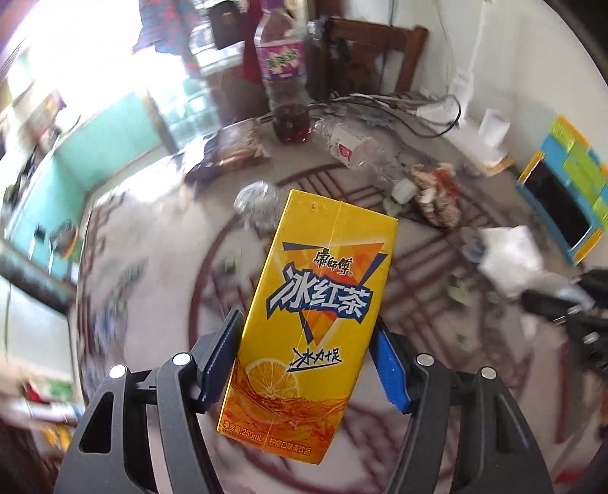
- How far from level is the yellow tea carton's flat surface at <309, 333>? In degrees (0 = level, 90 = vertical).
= 16°
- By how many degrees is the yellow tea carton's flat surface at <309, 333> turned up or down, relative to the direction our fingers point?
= 28° up
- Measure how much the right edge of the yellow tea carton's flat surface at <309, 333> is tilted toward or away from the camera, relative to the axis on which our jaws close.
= 3° toward
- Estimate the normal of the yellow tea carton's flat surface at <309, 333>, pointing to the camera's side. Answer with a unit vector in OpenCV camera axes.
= (-0.04, -0.26, -0.96)
